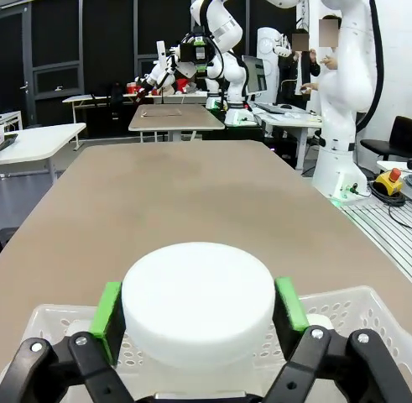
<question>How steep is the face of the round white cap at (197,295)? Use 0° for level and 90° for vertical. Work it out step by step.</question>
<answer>Normal (right, down, forward): [-0.03, -0.92, -0.40]
Up: [0.03, -0.90, -0.43]
Result: 4 degrees</answer>
